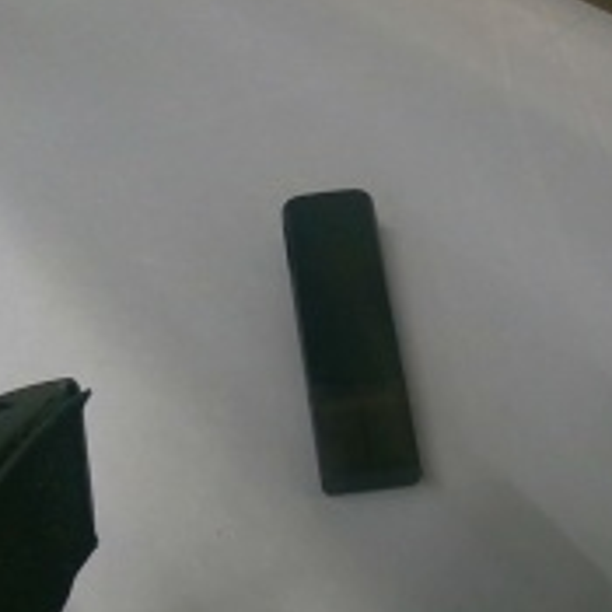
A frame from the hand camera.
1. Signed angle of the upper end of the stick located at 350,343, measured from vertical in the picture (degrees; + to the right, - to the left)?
-10
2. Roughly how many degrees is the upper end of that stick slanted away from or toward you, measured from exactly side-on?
37 degrees away from me
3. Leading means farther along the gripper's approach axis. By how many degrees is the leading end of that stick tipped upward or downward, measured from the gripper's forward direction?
41 degrees upward
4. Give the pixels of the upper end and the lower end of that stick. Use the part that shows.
324,191 and 375,491
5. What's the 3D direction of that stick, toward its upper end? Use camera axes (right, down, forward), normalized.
x=-0.10, y=-0.77, z=0.63
